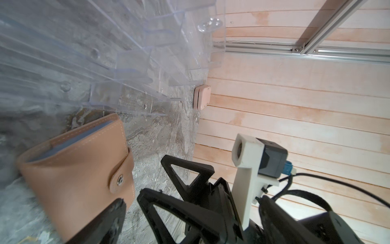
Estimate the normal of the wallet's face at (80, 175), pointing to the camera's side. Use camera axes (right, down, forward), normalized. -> (0.94, 0.20, -0.26)
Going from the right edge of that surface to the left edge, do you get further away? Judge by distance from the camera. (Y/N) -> N
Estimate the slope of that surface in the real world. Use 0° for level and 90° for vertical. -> 2 degrees
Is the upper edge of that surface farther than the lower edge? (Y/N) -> N
